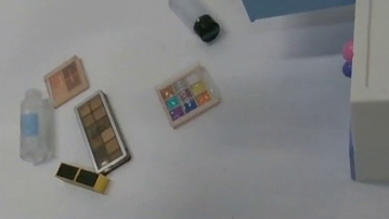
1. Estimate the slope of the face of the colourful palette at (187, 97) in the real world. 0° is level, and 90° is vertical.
0 degrees
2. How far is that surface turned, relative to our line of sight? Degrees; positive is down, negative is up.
-33
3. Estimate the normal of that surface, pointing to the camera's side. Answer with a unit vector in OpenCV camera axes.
[-0.34, -0.49, -0.81]
